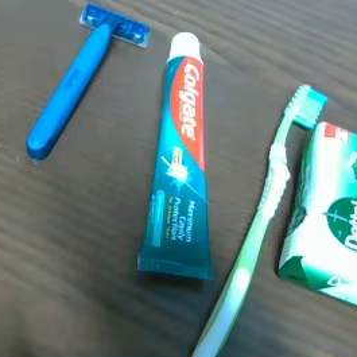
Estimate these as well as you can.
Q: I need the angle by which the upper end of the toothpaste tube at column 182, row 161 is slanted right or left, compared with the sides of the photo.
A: 2° right.
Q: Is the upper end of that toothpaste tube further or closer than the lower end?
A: Further.
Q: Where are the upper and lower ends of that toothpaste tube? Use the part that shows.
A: column 186, row 32 and column 178, row 278
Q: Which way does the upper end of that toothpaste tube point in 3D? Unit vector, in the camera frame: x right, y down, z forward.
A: [0.03, -0.86, 0.50]
